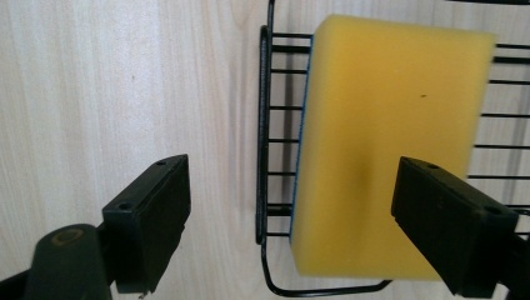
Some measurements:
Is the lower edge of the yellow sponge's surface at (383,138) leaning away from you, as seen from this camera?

yes

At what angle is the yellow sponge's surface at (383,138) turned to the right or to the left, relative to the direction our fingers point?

2° to the right

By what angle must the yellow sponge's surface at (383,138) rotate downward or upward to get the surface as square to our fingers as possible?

turn it 8° downward

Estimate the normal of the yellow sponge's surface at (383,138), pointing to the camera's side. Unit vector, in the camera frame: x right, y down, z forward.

[0.04, 0.17, -0.99]

